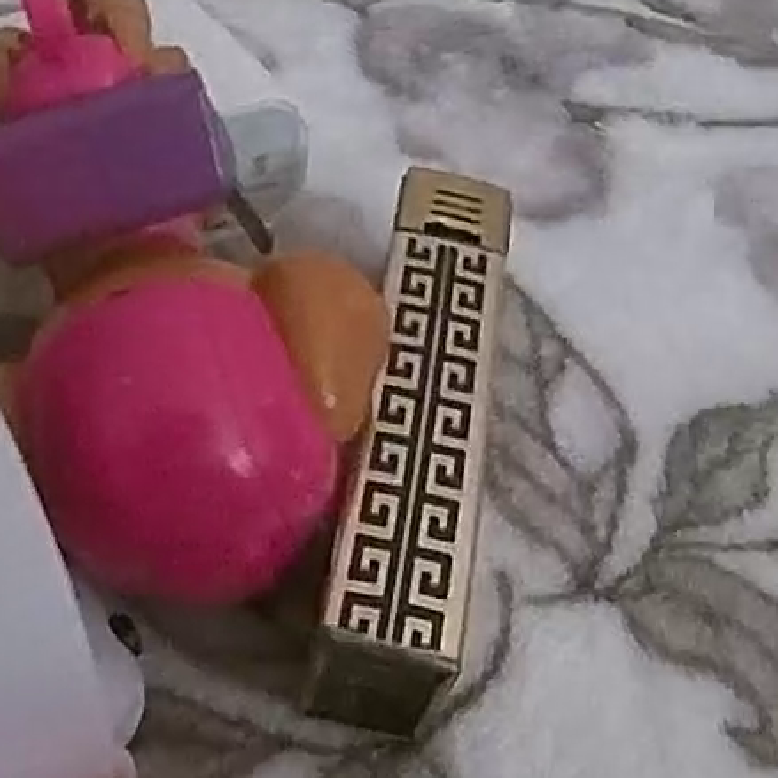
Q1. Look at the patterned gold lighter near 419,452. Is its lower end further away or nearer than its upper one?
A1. Nearer.

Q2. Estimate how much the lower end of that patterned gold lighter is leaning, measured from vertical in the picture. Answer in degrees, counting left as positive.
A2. 9

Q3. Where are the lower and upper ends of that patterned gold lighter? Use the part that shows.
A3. 369,731 and 461,174

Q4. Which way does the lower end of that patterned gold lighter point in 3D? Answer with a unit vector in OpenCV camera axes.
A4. (-0.15, 0.74, -0.66)

